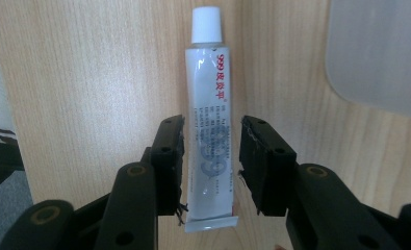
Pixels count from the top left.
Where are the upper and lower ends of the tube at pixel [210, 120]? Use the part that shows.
[208, 6] and [212, 232]
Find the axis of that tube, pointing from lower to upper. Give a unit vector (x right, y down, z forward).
x=-0.03, y=-0.95, z=-0.32
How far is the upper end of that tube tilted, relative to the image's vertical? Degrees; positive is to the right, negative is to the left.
-1
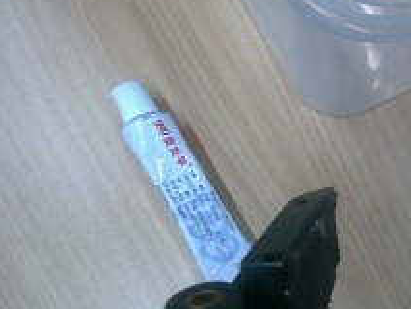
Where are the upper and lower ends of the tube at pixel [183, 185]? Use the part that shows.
[121, 83] and [239, 275]
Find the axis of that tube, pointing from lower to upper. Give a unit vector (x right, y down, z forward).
x=-0.47, y=-0.86, z=0.21
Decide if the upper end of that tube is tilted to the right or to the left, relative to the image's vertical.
to the left
